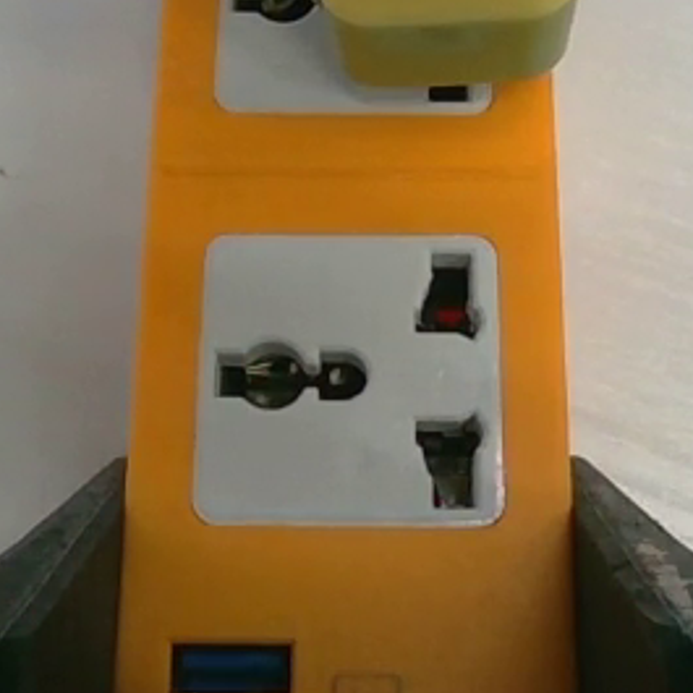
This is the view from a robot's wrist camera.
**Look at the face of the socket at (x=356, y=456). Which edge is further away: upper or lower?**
upper

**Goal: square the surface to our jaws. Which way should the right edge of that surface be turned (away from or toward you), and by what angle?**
0 deg

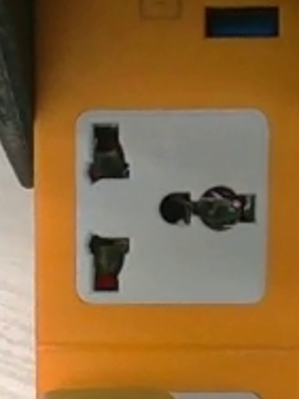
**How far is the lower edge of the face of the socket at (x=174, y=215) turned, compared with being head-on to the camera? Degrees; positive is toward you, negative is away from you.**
5

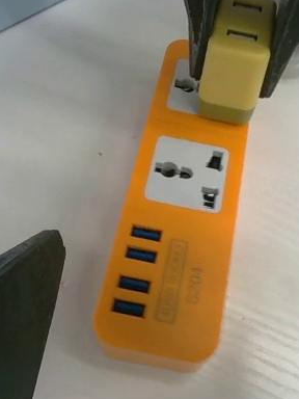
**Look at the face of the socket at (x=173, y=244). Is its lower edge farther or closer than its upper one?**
closer

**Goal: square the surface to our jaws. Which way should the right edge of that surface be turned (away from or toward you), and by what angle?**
turn it 7 deg toward me

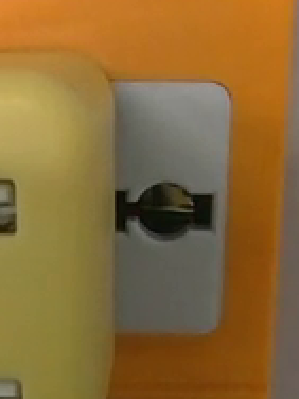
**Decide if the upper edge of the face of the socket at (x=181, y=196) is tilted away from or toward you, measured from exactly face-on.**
toward

